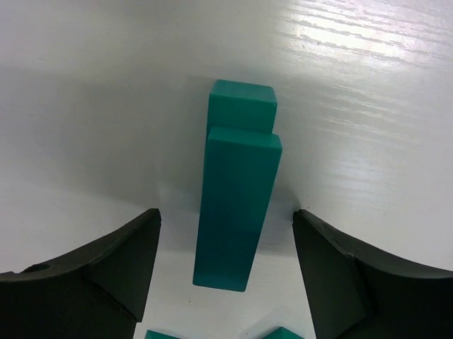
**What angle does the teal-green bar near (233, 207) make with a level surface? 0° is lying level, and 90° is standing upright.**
2 degrees.

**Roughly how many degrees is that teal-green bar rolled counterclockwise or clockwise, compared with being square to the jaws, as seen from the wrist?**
Clockwise by 8 degrees.

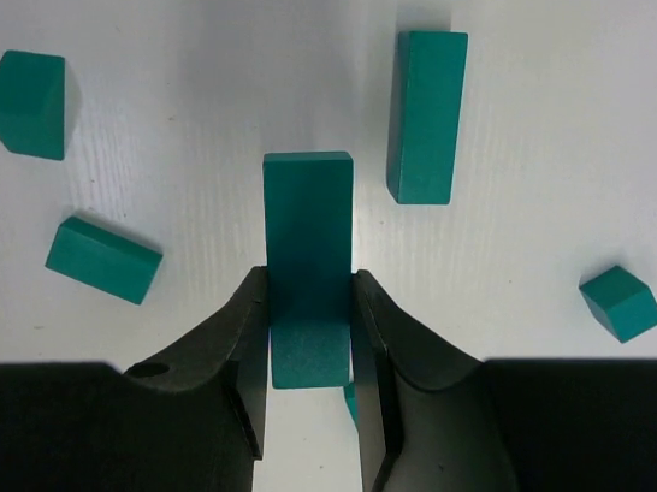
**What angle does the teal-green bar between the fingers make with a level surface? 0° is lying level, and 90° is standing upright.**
4 degrees.

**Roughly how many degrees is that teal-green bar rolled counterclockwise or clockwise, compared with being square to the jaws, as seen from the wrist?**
Clockwise by 2 degrees.

